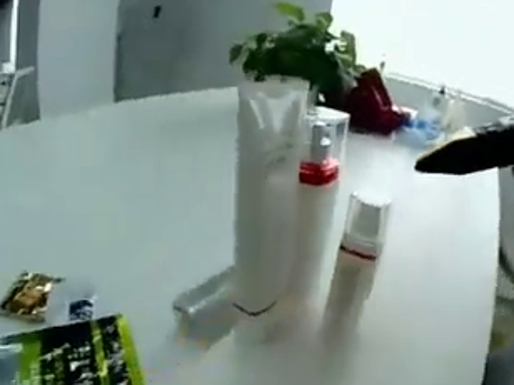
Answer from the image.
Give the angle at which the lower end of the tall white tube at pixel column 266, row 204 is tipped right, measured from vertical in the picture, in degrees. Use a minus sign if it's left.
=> -4
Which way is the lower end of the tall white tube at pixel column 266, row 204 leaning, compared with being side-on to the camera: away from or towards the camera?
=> Away from the camera
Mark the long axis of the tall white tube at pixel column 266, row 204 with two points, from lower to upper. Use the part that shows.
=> column 259, row 331 and column 275, row 78
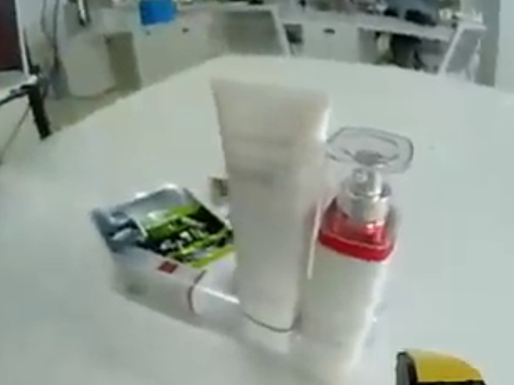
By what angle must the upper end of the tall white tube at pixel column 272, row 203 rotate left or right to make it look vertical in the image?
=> Turn it 1° left
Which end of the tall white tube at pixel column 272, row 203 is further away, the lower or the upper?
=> The lower end
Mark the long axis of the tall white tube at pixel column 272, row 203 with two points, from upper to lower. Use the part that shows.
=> column 271, row 76 and column 266, row 330
